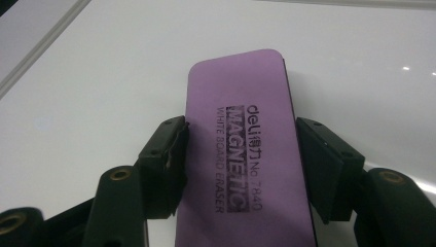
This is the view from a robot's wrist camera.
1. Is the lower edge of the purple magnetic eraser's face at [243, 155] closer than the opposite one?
Yes
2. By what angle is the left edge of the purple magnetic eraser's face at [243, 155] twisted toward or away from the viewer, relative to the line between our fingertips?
Away by 14 deg
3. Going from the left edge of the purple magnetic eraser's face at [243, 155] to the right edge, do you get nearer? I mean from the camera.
Yes
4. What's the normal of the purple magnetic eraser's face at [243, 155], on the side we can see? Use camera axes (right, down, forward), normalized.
[-0.24, -0.42, -0.88]
